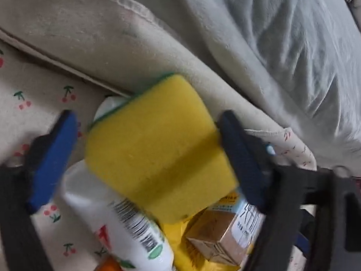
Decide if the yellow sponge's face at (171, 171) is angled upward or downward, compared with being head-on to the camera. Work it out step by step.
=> Normal (right, down, forward): x=0.32, y=0.58, z=-0.75
Result: Down.
